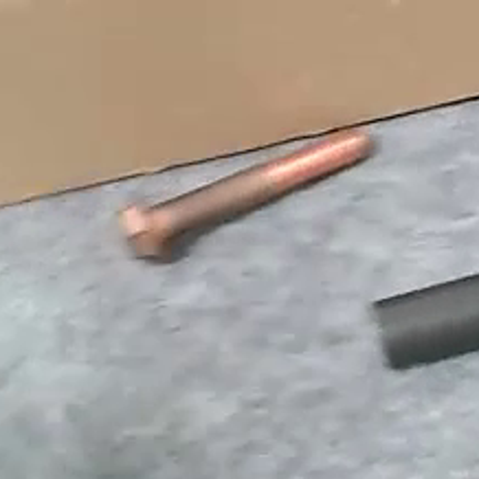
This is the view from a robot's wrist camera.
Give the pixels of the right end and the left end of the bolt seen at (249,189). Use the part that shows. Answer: (371,138) and (128,240)
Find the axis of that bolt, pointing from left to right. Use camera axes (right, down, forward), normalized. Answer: x=0.92, y=-0.39, z=0.07
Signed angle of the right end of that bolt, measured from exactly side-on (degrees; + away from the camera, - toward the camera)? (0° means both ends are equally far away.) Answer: 6
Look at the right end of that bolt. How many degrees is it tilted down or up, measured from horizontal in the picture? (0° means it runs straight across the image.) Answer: 23 degrees up.
